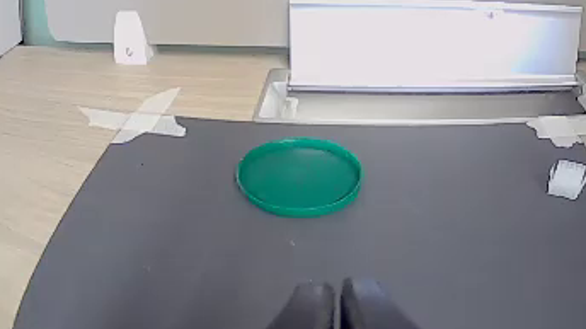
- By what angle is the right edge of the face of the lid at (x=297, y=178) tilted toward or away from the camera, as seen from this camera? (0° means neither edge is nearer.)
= 4° toward the camera
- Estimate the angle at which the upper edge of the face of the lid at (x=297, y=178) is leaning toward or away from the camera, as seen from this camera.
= 52° away from the camera
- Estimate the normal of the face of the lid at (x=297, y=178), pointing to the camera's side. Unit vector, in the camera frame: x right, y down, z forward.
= x=-0.04, y=-0.80, z=-0.59
